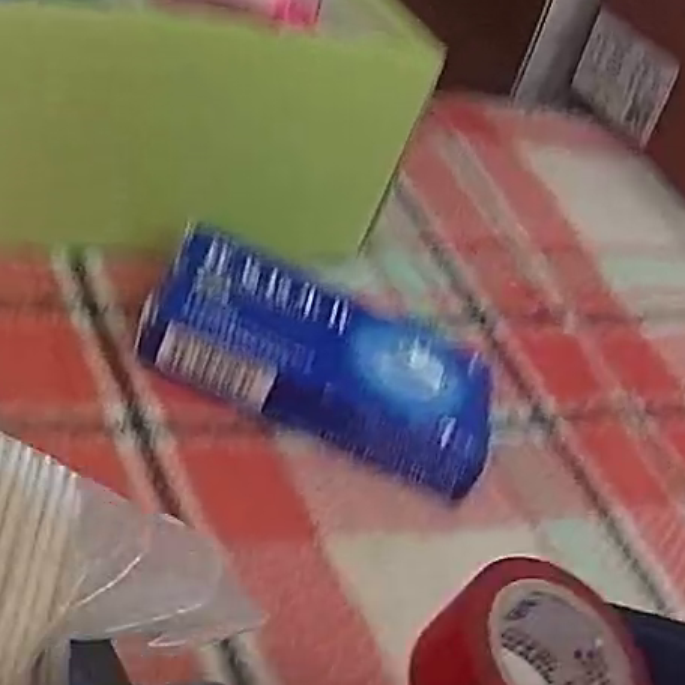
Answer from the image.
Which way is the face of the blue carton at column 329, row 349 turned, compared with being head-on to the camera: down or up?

Up

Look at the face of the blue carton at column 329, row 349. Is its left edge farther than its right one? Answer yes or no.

No

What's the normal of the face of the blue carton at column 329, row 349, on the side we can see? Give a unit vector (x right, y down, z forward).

x=0.41, y=-0.71, z=-0.57

